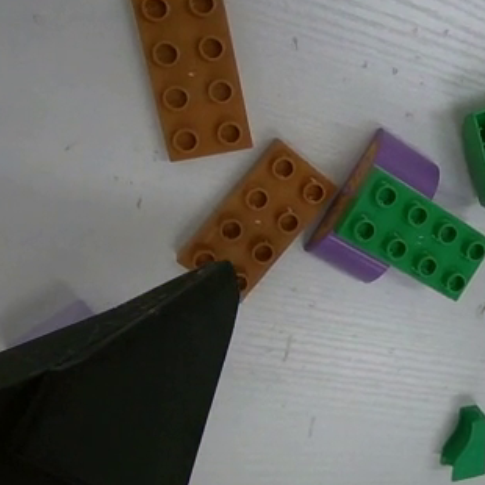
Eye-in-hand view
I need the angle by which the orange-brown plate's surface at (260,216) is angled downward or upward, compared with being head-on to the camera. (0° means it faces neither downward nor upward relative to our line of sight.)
Downward by 12°.
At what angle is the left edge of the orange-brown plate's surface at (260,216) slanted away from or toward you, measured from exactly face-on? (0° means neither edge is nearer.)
Toward me by 5°.
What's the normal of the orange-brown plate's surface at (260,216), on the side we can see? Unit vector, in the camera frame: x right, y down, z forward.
(0.07, 0.25, -0.97)
